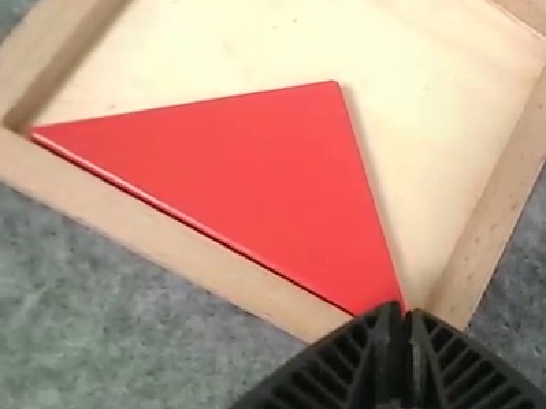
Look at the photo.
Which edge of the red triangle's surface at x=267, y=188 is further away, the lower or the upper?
The upper edge
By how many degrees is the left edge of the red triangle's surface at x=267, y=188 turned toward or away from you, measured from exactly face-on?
4 deg toward me
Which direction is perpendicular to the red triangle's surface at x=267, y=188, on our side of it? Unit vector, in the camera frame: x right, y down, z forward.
[0.08, -0.21, -0.98]
